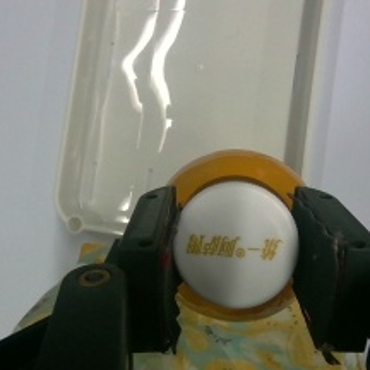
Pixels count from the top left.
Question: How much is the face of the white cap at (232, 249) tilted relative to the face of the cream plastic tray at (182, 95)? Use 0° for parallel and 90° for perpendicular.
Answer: 6 degrees

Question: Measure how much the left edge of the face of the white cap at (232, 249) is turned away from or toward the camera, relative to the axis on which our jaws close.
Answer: away by 3 degrees

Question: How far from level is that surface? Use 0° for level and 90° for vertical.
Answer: 7 degrees

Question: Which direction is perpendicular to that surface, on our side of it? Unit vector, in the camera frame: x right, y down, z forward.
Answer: (-0.10, -0.02, -0.99)

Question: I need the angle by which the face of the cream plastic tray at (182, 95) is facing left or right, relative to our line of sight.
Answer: left by 12 degrees

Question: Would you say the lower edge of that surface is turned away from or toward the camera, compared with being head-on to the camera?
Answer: toward

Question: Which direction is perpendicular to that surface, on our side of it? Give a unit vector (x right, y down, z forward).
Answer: (-0.19, -0.08, -0.98)

